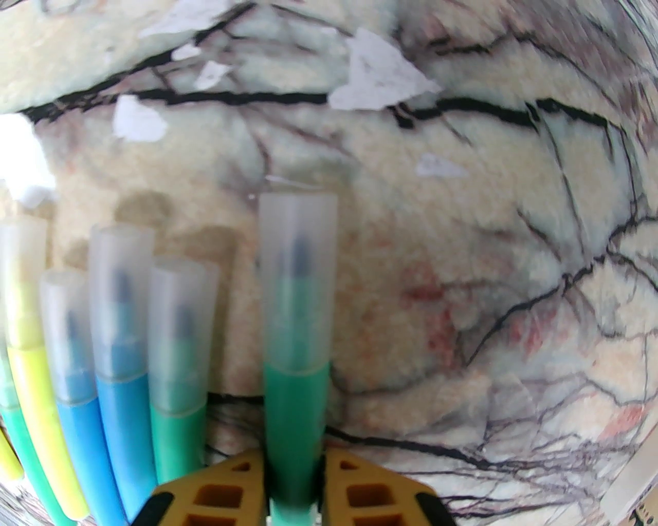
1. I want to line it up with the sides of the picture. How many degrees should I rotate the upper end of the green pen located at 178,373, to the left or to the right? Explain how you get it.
Ends: upper 189,258; lower 176,485
Result: turn it 3 degrees left
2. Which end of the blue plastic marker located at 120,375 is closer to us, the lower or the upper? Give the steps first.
Ends: upper 119,224; lower 146,520
Axis, lower to upper (right, down, forward): x=0.14, y=-0.98, z=-0.14
Result: upper
